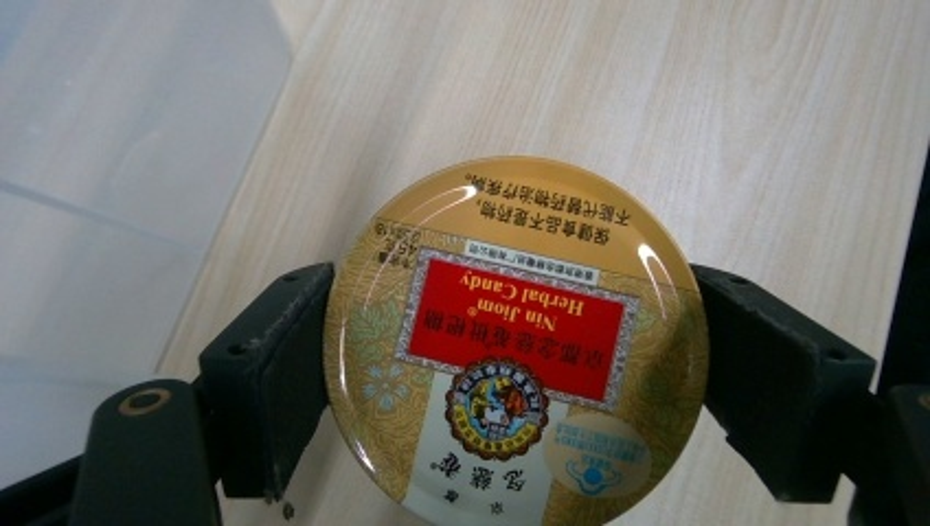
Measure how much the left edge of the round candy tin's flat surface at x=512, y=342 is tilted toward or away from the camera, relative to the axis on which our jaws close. 2 deg away.
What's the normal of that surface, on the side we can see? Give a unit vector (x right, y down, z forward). [-0.03, -0.06, -1.00]
